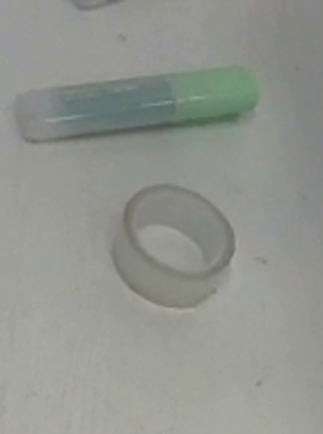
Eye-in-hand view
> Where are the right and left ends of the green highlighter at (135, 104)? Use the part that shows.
(257, 91) and (16, 117)
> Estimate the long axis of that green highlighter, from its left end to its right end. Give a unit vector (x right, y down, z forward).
(0.92, -0.11, 0.37)
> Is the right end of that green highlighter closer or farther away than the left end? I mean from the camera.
Farther away.
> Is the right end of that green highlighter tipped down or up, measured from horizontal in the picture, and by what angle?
6° up.
